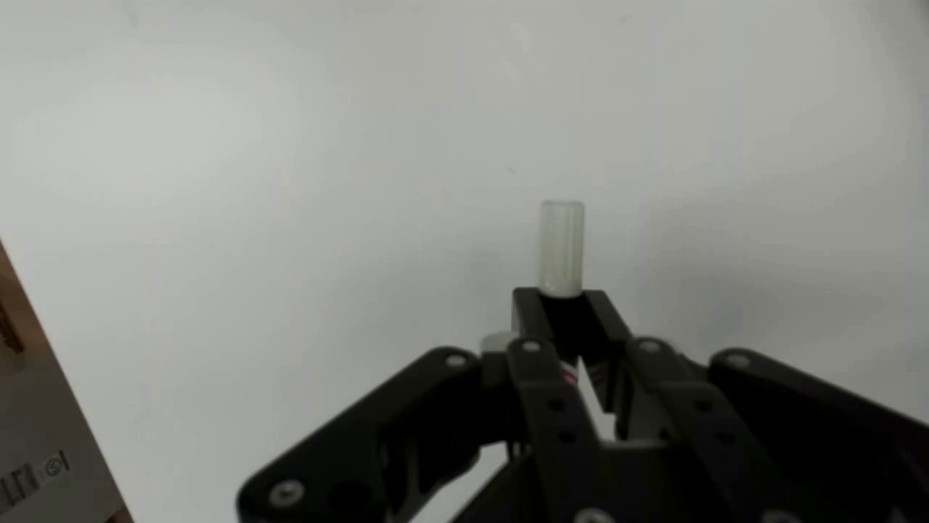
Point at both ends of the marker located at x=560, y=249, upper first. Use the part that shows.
x=561, y=200 and x=559, y=298

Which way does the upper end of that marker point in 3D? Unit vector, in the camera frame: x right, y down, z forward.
(0.02, -1.00, -0.03)

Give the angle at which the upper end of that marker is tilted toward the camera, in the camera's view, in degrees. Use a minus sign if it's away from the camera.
0

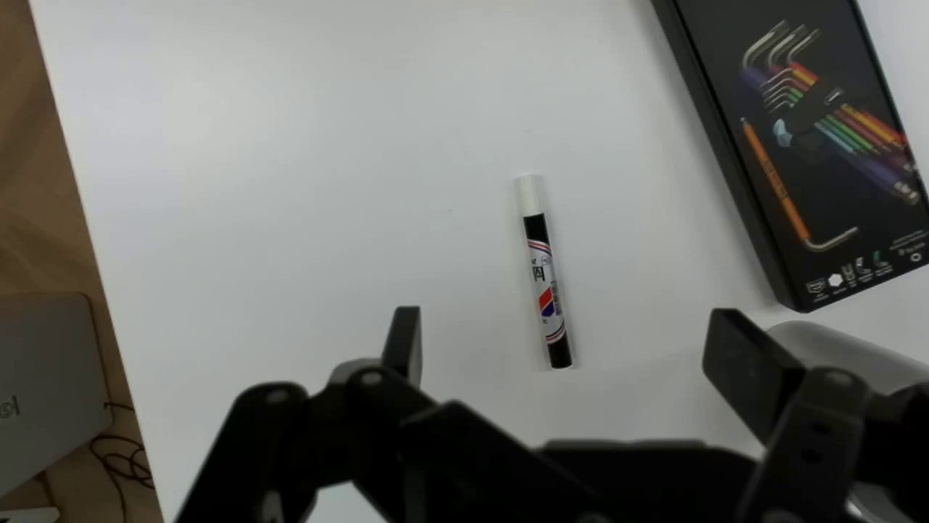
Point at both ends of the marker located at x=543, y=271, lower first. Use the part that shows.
x=561, y=368 and x=525, y=175

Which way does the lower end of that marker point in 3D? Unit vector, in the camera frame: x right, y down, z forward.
(0.20, 0.97, 0.14)

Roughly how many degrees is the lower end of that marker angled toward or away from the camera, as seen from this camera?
11° away from the camera

